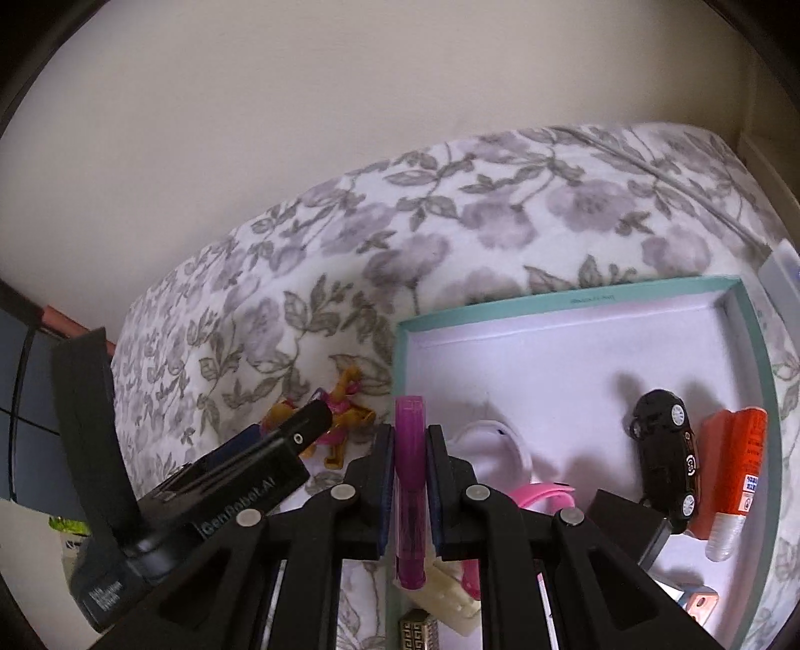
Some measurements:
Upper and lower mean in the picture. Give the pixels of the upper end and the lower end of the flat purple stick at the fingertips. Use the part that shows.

(410,395) and (410,590)

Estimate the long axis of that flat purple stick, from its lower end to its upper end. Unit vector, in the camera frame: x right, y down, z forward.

(0.00, -0.97, 0.22)

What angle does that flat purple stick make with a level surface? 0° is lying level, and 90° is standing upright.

13 deg

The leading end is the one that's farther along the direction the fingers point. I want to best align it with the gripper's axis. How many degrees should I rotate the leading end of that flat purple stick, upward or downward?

Turn it downward by 67 deg

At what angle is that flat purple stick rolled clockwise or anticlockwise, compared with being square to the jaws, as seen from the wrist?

0 deg

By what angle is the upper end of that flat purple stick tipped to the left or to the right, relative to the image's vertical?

0 deg

